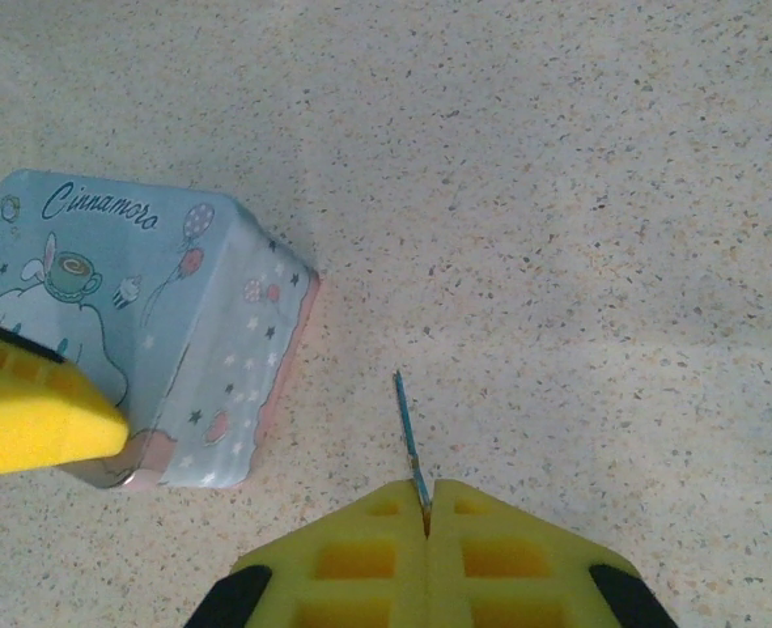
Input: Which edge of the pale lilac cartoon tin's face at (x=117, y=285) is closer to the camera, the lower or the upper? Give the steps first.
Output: Normal (right, down, forward): x=-0.38, y=-0.31, z=-0.87
Result: the lower edge
